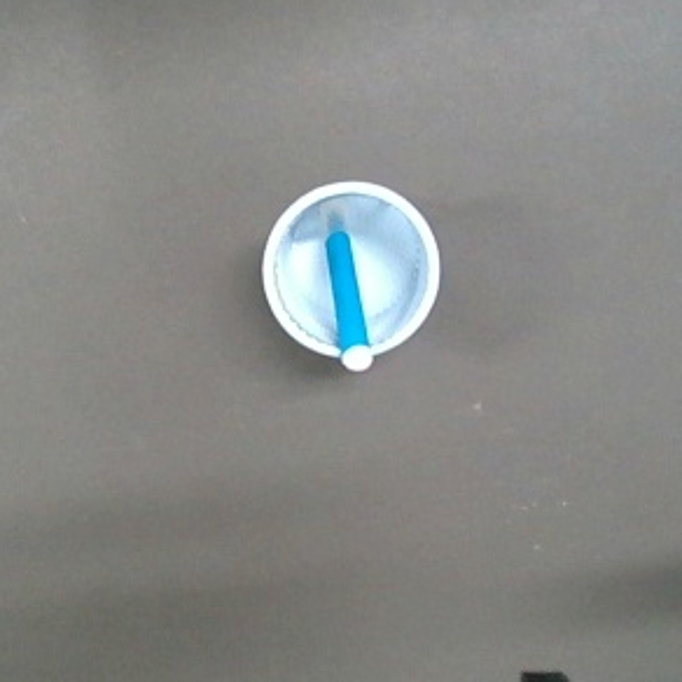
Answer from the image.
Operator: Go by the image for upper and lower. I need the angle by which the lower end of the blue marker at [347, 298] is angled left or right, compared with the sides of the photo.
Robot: right by 9°
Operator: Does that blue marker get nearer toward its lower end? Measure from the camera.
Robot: yes
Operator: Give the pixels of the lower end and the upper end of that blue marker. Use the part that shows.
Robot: [358, 370] and [335, 224]
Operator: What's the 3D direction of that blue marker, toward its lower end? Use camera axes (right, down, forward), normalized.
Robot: (0.10, 0.70, -0.70)
